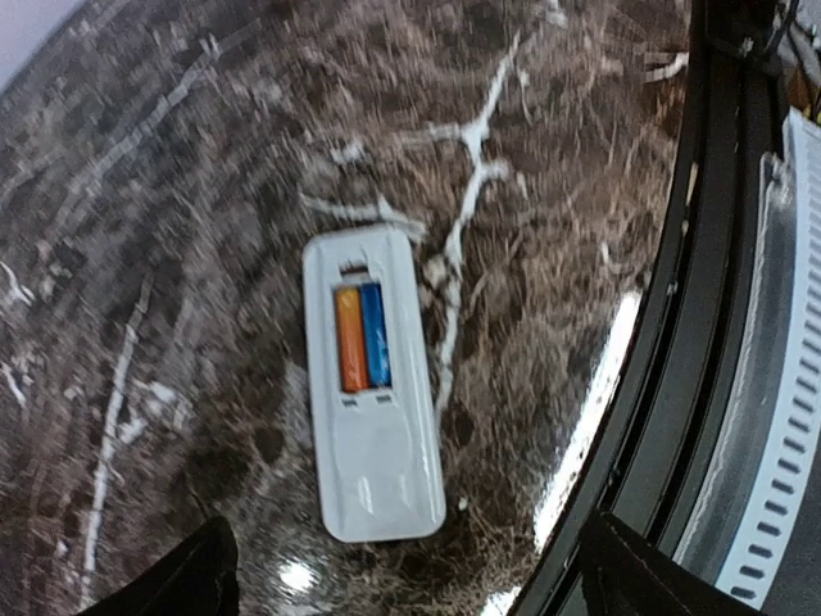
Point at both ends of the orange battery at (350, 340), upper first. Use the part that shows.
(347, 288) and (355, 392)
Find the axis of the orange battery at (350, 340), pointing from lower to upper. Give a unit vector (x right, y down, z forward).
[-0.12, -0.94, 0.32]
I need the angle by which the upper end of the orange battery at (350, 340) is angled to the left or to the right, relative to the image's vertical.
5° to the left.
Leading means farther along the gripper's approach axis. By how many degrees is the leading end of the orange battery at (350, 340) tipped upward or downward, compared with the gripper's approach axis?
47° upward.
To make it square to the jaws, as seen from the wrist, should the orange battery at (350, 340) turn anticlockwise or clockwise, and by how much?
Turn it 7° clockwise.
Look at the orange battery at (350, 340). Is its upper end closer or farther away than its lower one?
Farther away.
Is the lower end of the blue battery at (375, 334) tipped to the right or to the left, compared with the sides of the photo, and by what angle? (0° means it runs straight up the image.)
6° to the right.
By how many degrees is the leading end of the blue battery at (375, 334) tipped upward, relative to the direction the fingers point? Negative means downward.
47
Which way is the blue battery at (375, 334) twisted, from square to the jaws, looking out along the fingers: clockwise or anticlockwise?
Anticlockwise.
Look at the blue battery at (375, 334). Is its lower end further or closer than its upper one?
Closer.
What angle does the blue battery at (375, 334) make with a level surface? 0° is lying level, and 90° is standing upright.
0°.
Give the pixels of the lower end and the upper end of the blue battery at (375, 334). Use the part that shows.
(381, 386) and (369, 282)
